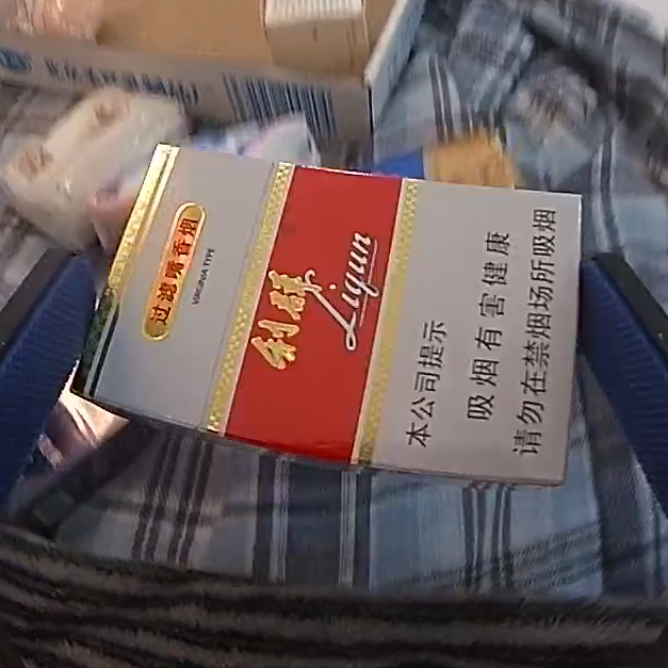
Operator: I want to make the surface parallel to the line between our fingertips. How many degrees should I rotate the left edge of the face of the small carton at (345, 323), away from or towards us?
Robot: turn it 4 deg towards us
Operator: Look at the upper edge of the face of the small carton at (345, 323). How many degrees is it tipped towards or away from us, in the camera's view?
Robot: 18 deg away
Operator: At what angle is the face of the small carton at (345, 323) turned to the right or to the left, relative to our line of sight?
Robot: 2 deg left
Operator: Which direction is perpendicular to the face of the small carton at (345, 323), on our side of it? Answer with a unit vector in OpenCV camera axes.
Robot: [-0.05, -0.29, -0.96]
